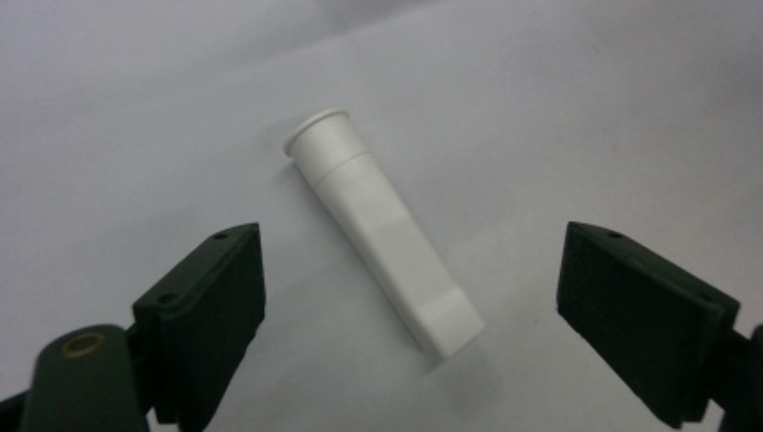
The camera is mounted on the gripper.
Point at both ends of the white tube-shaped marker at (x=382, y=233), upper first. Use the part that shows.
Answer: (x=305, y=120) and (x=462, y=347)
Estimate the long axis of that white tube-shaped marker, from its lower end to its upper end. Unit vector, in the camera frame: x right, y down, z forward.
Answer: [-0.57, -0.82, 0.09]
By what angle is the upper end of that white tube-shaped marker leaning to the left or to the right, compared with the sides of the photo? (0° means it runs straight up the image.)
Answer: 35 degrees left
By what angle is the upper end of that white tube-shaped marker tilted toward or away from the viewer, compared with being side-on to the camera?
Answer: 3 degrees away
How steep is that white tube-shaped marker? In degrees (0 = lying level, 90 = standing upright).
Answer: 2 degrees
